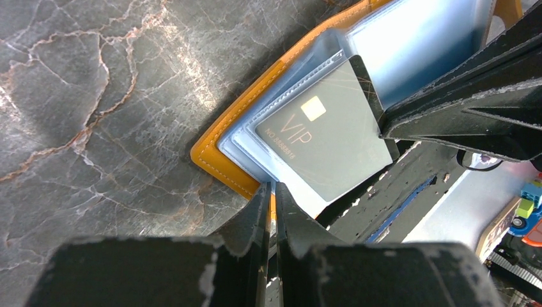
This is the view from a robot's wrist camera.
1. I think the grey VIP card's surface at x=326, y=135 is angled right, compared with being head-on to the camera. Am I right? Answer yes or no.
Yes.
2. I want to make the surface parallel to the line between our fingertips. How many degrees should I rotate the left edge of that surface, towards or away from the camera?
Turn it away from the camera by 18 deg.
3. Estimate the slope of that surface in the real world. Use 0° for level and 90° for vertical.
20 deg.
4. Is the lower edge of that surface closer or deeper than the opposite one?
Deeper.
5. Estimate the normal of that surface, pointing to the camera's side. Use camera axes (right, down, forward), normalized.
(0.30, 0.59, -0.75)
